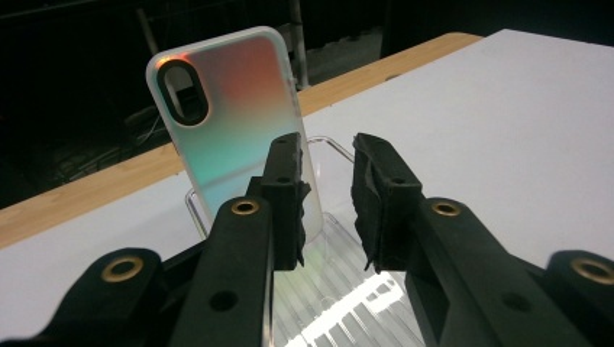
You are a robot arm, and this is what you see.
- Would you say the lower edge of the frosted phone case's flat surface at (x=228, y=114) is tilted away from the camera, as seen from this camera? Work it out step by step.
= Normal (right, down, forward): [0.49, 0.36, -0.79]
Result: Yes
